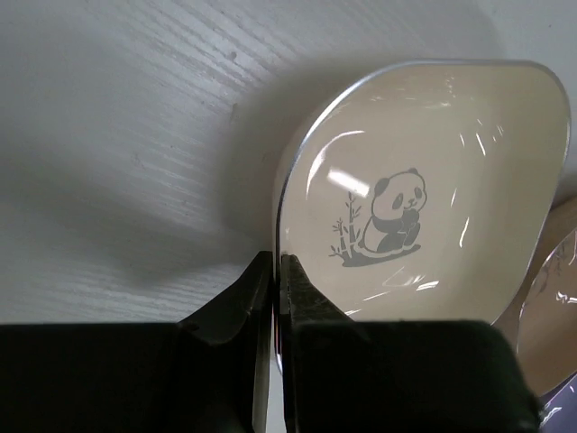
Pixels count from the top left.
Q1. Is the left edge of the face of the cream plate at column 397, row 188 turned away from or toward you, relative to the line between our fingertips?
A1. Toward me

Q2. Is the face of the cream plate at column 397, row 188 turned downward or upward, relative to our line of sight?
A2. Downward

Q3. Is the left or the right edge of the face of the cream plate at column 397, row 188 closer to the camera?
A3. The left edge

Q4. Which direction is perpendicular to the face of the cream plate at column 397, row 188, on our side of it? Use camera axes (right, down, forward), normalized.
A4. (0.36, 0.37, -0.86)

